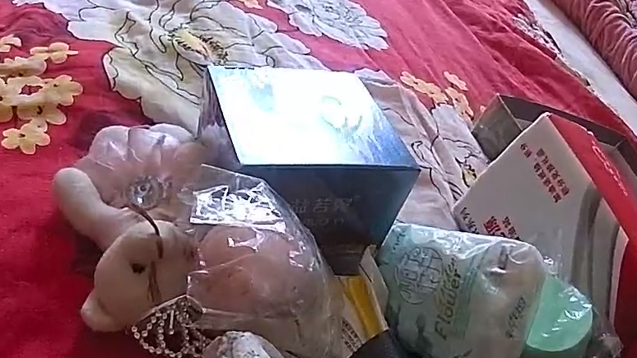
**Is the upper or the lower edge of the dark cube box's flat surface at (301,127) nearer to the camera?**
lower

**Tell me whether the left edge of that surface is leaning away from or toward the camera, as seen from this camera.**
toward

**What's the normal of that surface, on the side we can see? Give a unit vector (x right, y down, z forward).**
[0.26, -0.73, -0.63]

